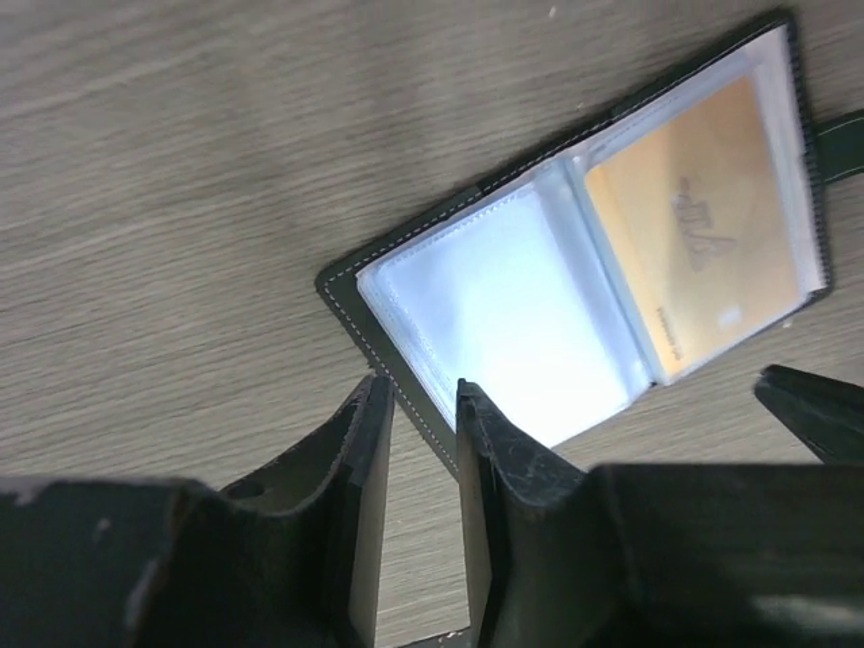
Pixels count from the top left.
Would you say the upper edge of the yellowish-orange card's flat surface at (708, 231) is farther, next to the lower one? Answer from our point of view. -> no
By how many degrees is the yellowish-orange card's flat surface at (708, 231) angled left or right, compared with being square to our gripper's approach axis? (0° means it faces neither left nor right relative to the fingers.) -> right by 9°
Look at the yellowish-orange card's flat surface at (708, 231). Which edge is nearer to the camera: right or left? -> left
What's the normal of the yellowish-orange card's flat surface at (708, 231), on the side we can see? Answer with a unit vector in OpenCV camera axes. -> x=0.15, y=0.45, z=-0.88
